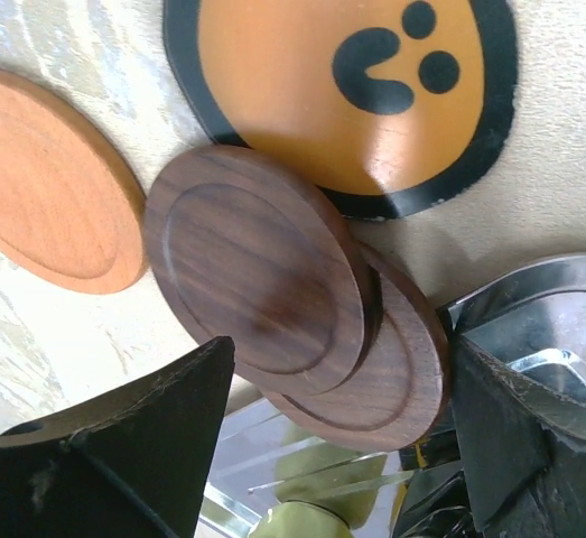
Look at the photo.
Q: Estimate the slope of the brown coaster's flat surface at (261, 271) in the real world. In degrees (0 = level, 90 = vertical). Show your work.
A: Normal (right, down, forward): (-0.55, 0.43, -0.71)
Up: (-0.37, 0.60, -0.71)
Result: 14 degrees
